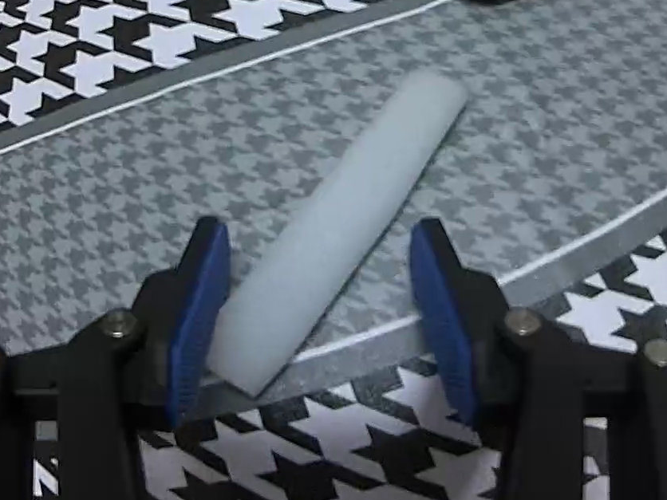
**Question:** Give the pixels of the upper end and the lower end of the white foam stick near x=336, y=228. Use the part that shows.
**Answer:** x=447, y=75 and x=217, y=375

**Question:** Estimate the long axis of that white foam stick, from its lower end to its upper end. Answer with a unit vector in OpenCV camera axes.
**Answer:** (0.59, -0.79, 0.18)

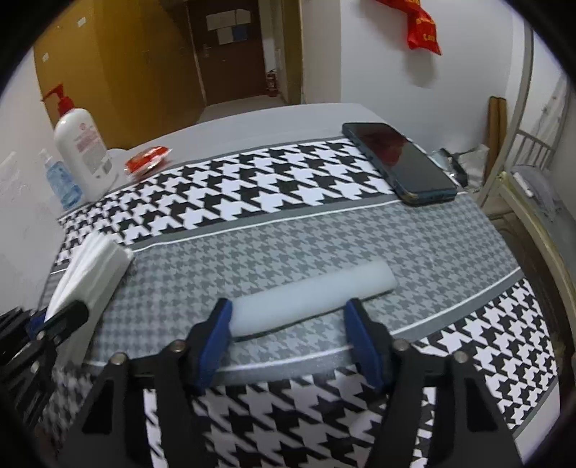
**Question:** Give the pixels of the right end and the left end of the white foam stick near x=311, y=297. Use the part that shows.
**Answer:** x=392, y=269 and x=227, y=320

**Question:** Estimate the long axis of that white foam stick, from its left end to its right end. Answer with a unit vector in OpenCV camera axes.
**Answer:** (0.96, -0.25, 0.13)

